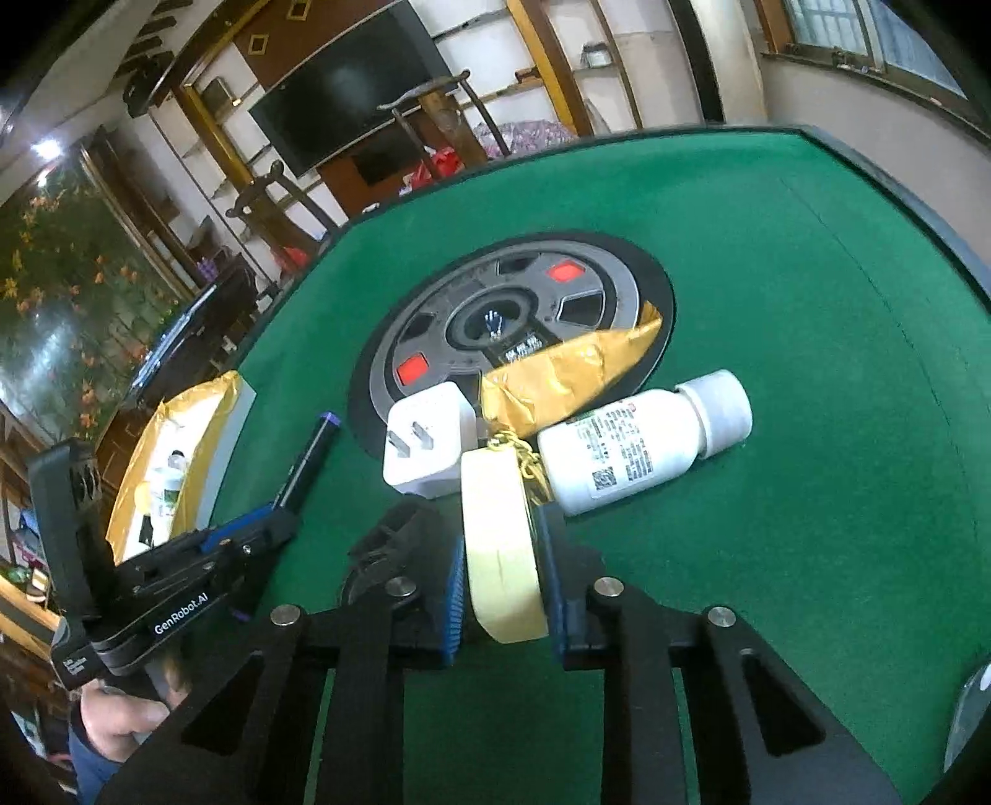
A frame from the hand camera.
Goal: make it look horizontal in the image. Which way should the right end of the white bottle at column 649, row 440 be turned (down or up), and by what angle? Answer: turn it 22 deg down
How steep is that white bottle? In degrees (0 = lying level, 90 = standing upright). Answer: 11 deg
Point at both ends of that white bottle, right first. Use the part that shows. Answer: column 747, row 397 and column 548, row 479
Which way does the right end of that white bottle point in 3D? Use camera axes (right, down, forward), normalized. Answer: x=0.94, y=-0.33, z=0.04
